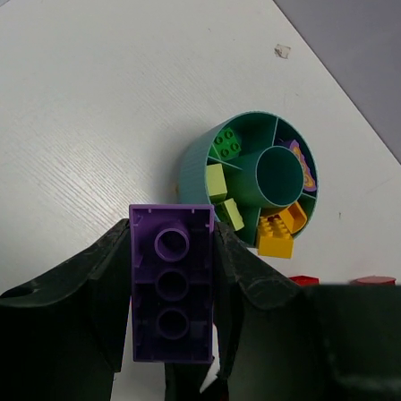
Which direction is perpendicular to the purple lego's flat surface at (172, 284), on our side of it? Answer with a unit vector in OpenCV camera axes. x=0.03, y=0.04, z=-1.00
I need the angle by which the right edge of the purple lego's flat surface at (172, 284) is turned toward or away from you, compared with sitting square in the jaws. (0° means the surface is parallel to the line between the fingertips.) 0°
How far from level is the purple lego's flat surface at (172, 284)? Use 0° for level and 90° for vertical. 26°
